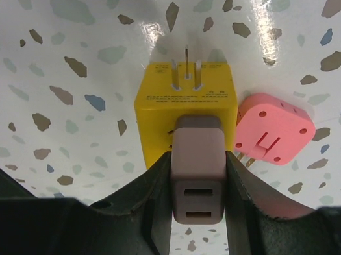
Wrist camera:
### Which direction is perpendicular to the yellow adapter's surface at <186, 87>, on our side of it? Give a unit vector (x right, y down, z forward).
[-0.05, -0.72, -0.69]

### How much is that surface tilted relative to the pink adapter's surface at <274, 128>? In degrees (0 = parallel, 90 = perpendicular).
84°

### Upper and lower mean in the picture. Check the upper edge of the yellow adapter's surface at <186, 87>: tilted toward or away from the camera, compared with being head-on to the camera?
away from the camera

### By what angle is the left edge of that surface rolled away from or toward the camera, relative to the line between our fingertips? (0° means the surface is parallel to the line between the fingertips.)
toward the camera by 2°

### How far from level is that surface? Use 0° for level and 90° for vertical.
85°

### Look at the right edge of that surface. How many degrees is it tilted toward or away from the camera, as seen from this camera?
toward the camera by 1°

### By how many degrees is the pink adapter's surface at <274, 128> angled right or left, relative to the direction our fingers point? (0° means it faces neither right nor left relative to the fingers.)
right by 1°

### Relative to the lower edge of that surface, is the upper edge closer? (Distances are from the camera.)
yep

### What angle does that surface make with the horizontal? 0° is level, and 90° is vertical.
1°

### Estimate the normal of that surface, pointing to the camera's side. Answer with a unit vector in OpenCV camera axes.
[-0.08, 0.62, -0.78]

